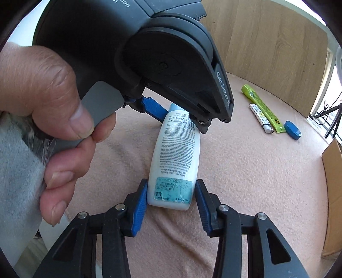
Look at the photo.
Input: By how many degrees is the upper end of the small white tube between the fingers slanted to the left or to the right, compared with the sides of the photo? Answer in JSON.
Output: {"direction": "right", "degrees": 6}
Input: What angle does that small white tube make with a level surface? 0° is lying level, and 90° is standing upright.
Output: 7 deg
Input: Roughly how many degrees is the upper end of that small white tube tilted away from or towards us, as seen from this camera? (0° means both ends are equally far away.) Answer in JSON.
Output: {"direction": "away", "degrees": 35}
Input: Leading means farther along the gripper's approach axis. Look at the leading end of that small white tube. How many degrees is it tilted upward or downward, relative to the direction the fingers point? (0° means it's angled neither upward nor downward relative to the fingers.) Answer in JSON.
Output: {"direction": "up", "degrees": 42}
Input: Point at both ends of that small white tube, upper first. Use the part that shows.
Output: column 181, row 104 and column 169, row 208
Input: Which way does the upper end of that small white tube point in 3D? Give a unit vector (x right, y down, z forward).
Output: (0.12, -0.79, 0.60)
